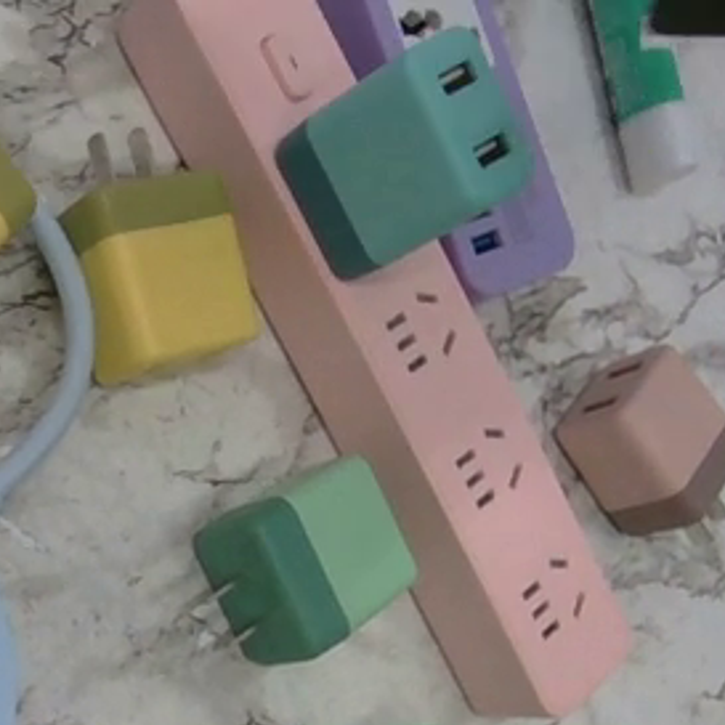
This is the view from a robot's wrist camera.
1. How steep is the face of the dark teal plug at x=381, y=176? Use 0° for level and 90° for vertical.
89 deg
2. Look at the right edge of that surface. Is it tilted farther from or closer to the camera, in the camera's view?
closer
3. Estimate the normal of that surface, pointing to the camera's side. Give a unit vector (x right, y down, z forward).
(-0.56, 0.37, -0.74)
